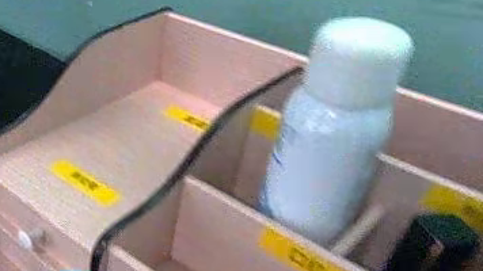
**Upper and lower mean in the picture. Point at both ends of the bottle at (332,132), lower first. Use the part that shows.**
(298,237) and (368,18)

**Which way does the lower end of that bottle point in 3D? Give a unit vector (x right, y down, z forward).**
x=-0.16, y=0.88, z=0.44

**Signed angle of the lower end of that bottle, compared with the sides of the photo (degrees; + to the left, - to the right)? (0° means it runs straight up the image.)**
18

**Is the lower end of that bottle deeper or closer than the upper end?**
Deeper

